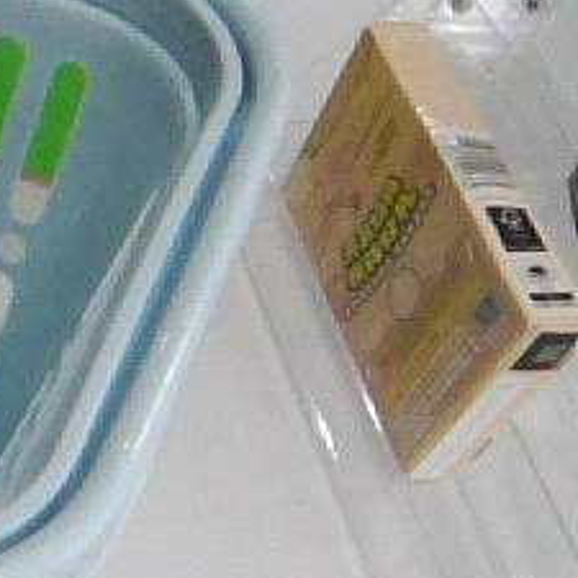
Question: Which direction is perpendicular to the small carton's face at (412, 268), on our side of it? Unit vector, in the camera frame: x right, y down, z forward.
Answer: (-0.87, -0.03, -0.48)

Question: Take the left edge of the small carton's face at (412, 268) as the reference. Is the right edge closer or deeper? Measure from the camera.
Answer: closer

